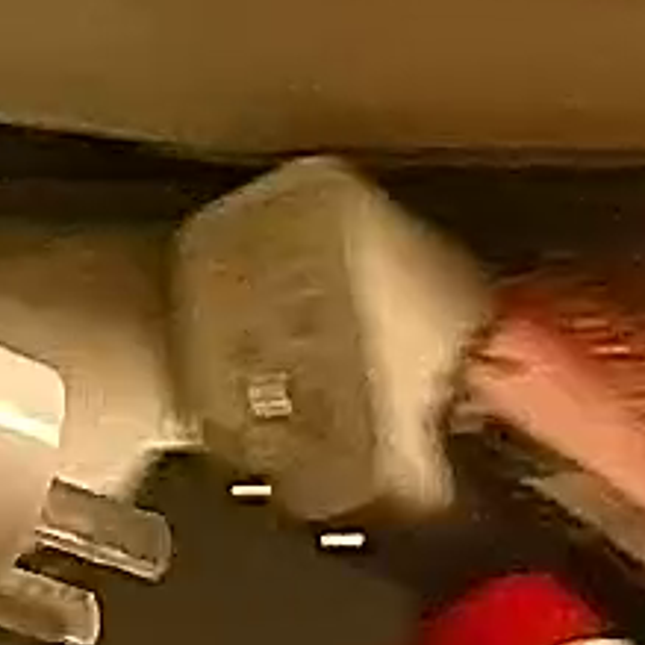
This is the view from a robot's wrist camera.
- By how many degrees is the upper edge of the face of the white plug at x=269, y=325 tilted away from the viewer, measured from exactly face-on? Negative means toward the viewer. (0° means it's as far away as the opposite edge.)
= 25
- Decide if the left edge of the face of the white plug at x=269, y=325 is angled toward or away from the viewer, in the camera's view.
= Away.
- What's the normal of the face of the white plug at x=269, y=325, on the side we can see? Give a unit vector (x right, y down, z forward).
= [-0.50, -0.37, -0.79]
